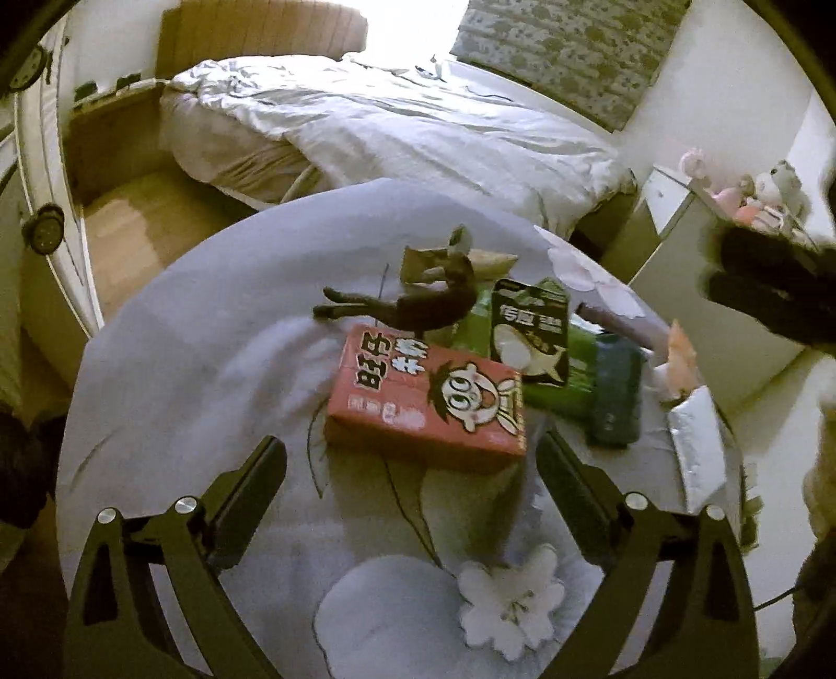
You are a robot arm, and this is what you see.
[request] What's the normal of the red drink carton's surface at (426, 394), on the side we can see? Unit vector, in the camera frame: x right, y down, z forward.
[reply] [0.27, -0.63, -0.73]
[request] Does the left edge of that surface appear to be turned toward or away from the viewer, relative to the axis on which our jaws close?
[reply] toward
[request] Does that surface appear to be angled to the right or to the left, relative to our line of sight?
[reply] right
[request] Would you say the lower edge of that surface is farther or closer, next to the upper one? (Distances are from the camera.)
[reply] closer
